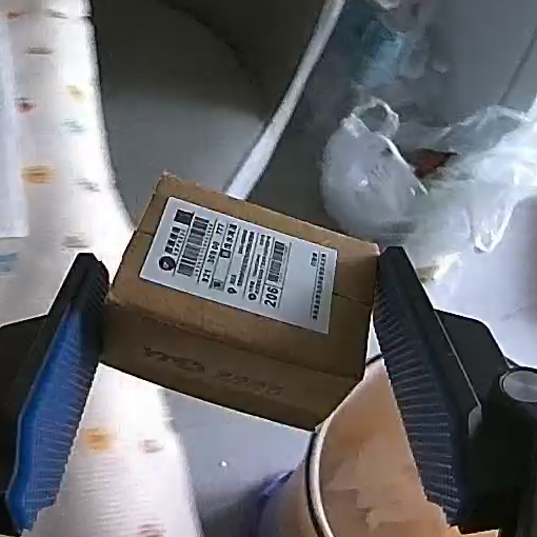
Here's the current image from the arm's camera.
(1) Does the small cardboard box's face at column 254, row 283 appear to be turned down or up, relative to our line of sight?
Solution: up
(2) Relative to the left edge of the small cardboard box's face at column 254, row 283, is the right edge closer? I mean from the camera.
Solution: no
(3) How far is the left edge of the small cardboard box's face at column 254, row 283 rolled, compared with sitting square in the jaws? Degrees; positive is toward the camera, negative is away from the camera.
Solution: 14
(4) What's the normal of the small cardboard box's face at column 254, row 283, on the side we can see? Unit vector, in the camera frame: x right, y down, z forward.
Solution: x=0.30, y=-0.45, z=-0.84
